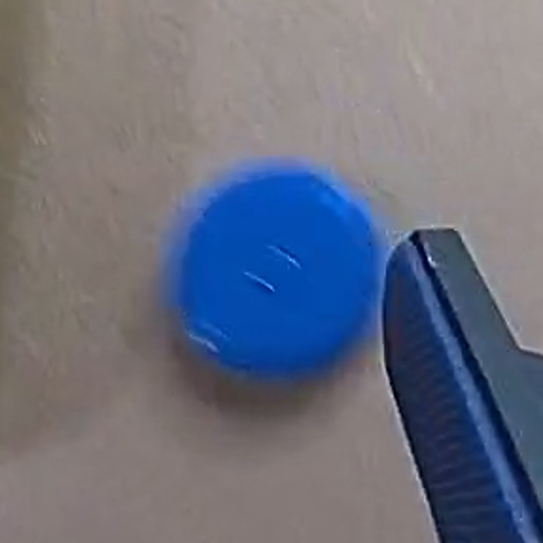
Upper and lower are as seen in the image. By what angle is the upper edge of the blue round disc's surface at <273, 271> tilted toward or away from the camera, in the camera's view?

Away from the camera by 7 deg

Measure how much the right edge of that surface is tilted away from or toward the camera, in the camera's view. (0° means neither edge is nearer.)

Toward the camera by 10 deg

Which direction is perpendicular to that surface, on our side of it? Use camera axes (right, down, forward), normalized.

x=-0.18, y=-0.11, z=-0.98

